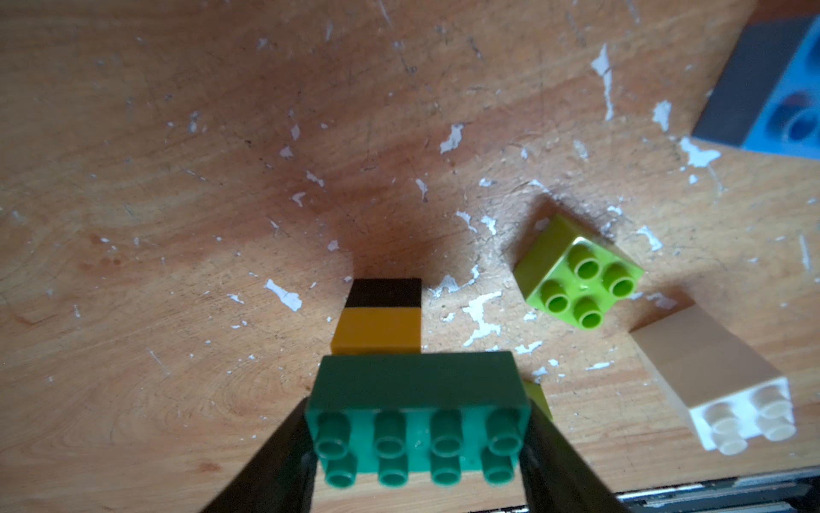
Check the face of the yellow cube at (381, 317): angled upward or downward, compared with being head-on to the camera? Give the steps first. Normal (right, down, forward): (-0.04, -0.85, -0.53)
Result: Up
